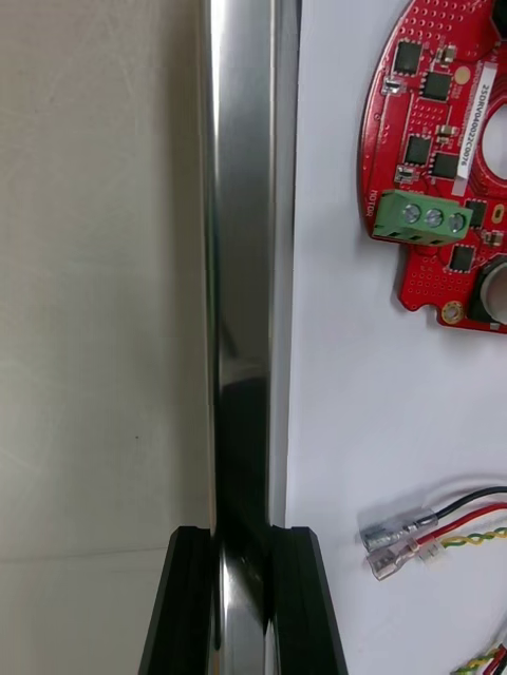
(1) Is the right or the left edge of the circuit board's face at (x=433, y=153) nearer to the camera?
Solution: Left.
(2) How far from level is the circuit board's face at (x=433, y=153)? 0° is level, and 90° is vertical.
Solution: 2°.
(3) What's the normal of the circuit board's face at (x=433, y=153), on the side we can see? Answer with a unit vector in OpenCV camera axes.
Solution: (0.12, 0.28, -0.95)
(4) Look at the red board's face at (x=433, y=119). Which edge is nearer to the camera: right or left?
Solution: Left.
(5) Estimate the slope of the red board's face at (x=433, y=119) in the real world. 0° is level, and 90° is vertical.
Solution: 1°.
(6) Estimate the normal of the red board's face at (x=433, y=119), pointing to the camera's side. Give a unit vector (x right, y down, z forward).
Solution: (0.13, 0.28, -0.95)
